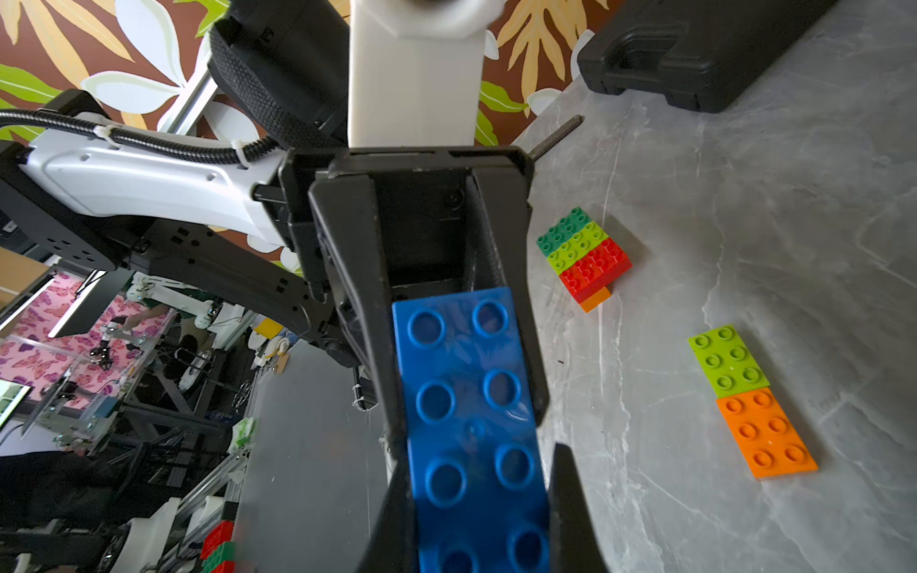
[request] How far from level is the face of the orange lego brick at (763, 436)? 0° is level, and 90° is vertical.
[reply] 1 degree
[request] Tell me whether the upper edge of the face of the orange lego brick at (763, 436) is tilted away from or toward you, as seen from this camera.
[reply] Away
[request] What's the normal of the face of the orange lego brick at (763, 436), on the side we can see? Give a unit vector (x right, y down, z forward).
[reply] [-0.61, -0.49, -0.62]
